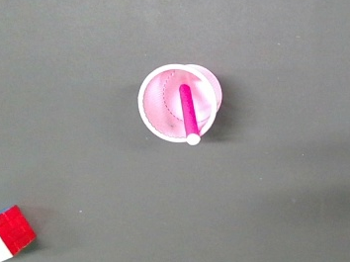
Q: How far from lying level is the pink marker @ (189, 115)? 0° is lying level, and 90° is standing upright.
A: 54°
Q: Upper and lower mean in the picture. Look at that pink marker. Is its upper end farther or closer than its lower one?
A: farther
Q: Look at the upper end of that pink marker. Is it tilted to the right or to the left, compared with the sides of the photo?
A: to the left
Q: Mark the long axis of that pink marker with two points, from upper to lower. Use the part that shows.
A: (184, 84) and (194, 145)
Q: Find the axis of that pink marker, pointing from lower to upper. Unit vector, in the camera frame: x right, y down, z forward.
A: [-0.08, -0.69, 0.72]
